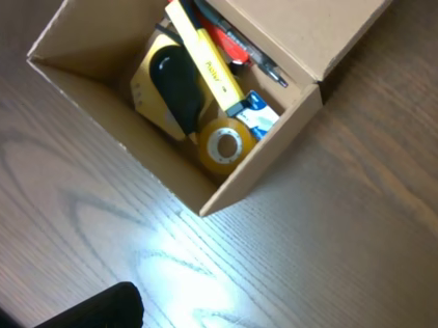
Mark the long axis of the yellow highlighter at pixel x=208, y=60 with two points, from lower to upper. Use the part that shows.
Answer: x=239, y=112 and x=172, y=1
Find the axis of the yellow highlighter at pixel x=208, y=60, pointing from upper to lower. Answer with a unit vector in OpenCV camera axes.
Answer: x=0.51, y=0.86, z=-0.08
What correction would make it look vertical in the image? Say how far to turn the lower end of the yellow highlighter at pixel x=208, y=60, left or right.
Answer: Turn it left by 31°
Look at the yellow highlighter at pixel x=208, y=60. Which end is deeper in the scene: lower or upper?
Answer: The upper end
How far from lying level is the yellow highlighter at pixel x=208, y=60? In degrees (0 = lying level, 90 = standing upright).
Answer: 5°
